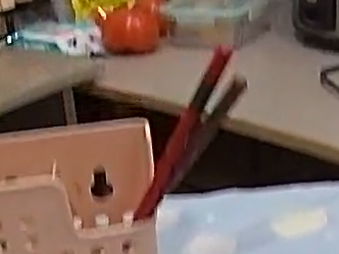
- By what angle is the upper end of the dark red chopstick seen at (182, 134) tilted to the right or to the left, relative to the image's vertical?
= 26 deg right.
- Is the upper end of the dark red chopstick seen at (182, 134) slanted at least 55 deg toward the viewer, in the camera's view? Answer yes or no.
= No.
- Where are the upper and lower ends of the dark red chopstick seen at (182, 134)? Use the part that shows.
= (225, 46) and (139, 223)
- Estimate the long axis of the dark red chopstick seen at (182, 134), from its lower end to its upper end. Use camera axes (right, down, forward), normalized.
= (0.36, -0.78, -0.51)
